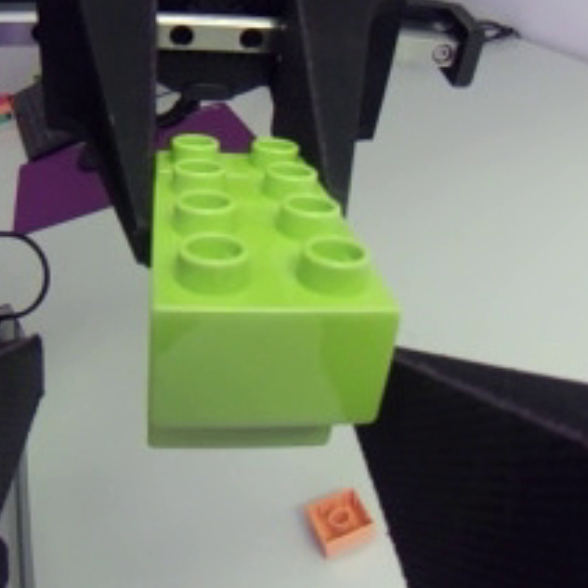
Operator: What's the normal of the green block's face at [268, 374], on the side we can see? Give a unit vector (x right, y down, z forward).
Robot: (0.17, 0.50, -0.85)
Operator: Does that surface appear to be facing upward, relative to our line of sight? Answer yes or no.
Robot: No
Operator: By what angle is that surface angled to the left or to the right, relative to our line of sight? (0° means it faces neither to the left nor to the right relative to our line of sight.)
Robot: 10° right
